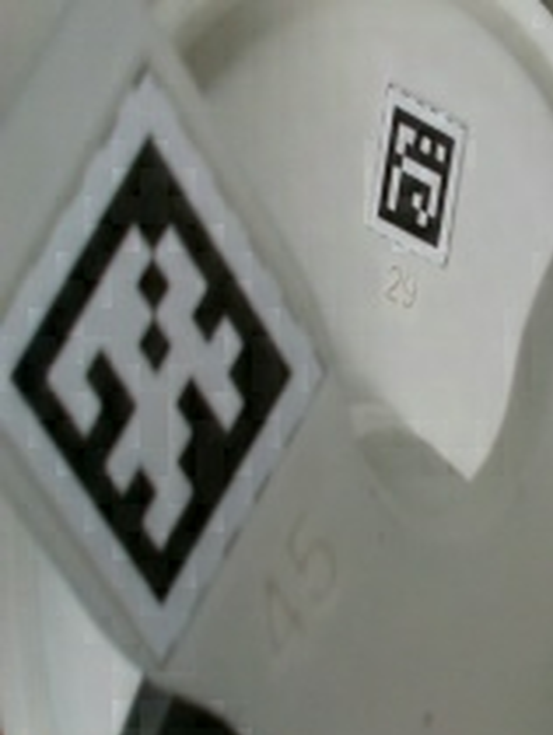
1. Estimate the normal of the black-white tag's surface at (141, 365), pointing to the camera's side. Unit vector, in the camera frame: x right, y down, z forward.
(0.04, 0.14, -0.99)
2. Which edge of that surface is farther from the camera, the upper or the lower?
lower
